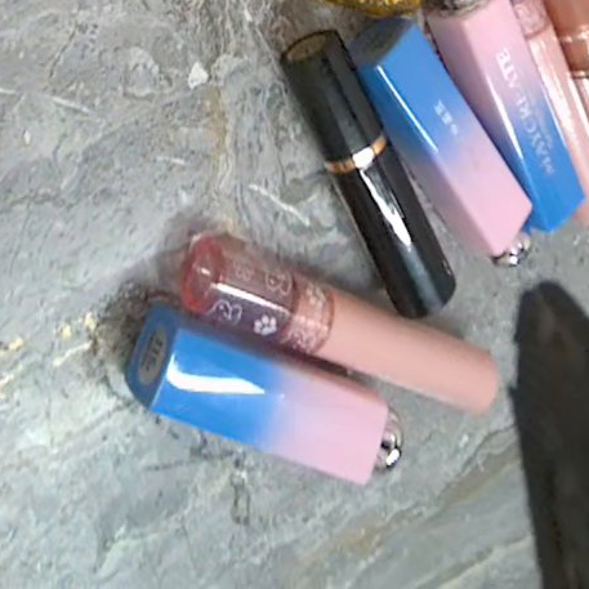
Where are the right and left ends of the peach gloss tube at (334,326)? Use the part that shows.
(499,387) and (181,270)

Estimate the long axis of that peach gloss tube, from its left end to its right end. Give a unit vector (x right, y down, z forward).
x=0.81, y=0.25, z=0.53

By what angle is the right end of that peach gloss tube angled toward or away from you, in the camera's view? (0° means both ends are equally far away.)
36 deg away.

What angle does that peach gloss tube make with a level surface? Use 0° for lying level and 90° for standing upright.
2 deg.

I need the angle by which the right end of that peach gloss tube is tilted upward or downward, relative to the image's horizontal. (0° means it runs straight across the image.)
20 deg down.

